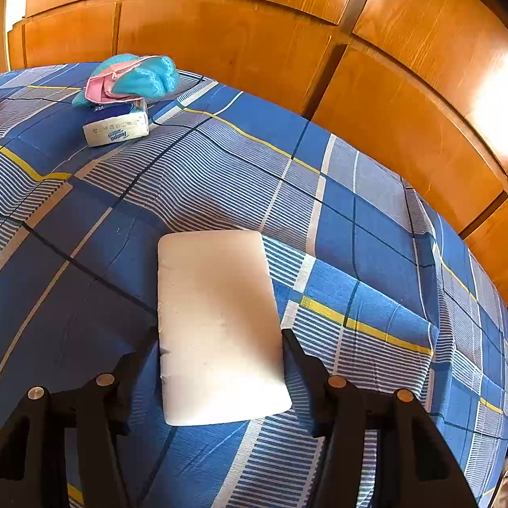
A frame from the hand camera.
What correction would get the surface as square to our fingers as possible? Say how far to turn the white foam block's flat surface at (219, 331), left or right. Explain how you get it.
Normal (right, down, forward): x=0.16, y=-0.51, z=-0.84
Fingers: x=-0.13, y=-0.20, z=0.97
Result: Turn it left by 3°
